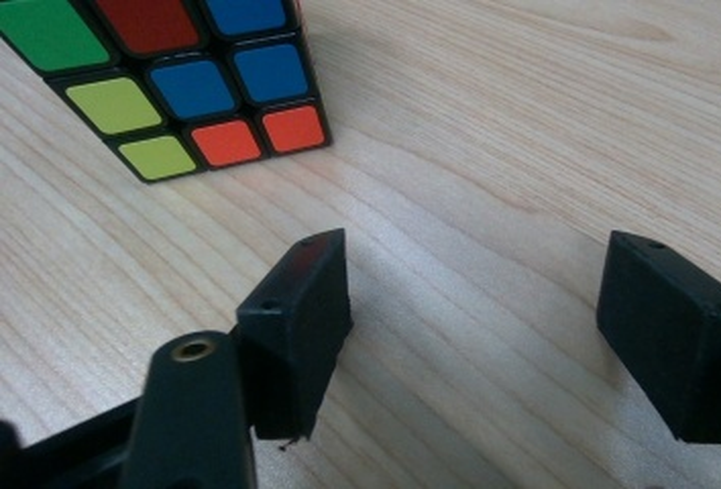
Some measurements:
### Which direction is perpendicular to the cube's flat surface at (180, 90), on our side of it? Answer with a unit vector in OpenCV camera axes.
(0.18, 0.83, -0.54)

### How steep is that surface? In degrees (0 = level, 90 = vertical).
88 degrees

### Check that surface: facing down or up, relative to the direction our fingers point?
down

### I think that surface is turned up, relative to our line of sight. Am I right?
nope

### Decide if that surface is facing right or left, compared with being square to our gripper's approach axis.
right

